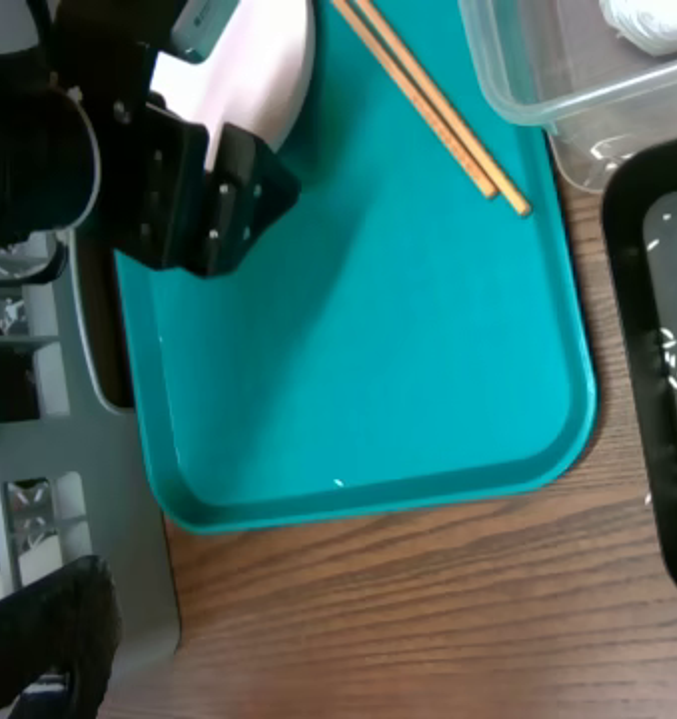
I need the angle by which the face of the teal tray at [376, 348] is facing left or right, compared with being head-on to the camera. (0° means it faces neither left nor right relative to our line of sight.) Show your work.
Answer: Normal (right, down, forward): x=-0.58, y=0.02, z=-0.82
Result: Left by 32°.
